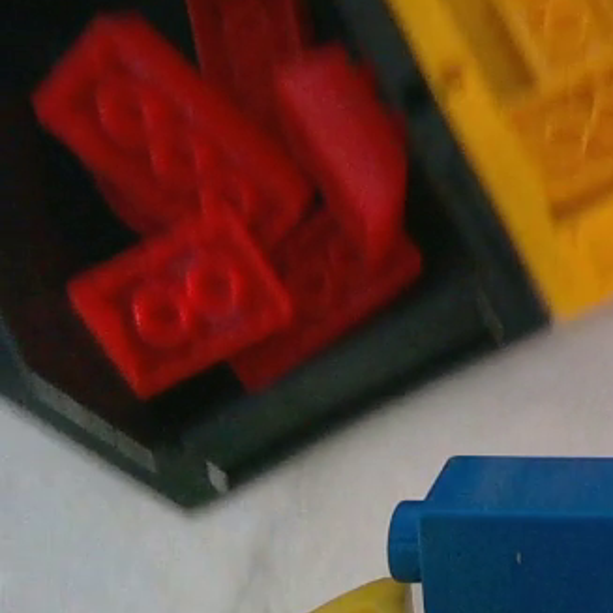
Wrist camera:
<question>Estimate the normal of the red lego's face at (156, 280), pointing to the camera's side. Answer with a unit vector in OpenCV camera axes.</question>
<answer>(-0.19, 0.12, -0.97)</answer>
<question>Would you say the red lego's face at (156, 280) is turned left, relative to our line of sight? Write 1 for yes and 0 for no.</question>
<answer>1</answer>
